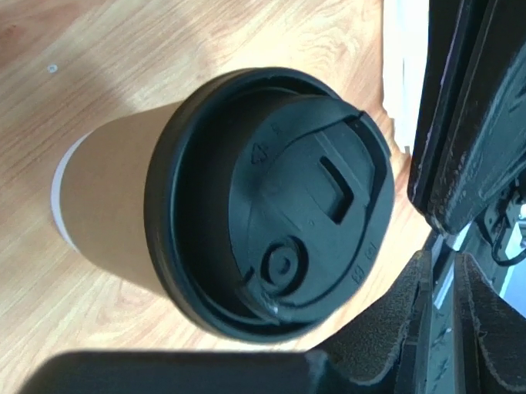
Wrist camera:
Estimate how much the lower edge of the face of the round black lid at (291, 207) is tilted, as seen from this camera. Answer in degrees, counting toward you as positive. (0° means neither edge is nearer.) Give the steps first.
Normal (right, down, forward): (0.64, 0.03, -0.77)
Result: -3
